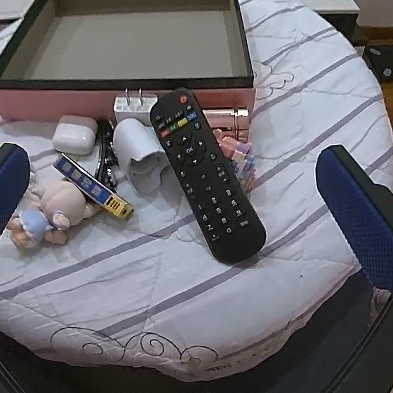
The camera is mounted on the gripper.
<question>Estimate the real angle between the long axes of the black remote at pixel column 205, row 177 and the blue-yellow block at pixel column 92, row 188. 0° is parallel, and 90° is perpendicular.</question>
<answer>34°.</answer>
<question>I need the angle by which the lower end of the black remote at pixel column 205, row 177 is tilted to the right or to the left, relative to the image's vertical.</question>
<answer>25° right.</answer>
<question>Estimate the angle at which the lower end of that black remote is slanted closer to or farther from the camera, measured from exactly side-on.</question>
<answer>11° closer.</answer>
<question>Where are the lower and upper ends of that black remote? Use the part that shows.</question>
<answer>column 244, row 260 and column 167, row 93</answer>
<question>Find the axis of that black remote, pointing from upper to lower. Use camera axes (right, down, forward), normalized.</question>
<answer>(0.40, 0.91, -0.14)</answer>
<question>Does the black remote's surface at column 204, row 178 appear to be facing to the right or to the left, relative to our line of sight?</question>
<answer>Left.</answer>
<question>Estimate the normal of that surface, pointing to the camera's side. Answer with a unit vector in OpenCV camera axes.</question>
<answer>(-0.37, 0.02, -0.93)</answer>
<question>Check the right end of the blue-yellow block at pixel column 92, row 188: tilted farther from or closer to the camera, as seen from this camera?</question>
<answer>Closer.</answer>
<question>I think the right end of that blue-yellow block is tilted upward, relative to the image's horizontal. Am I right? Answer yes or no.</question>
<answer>No.</answer>
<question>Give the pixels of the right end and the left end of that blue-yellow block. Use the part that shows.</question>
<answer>column 130, row 216 and column 56, row 157</answer>
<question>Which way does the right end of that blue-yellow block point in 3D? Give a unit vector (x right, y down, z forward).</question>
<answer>(0.82, 0.52, -0.23)</answer>
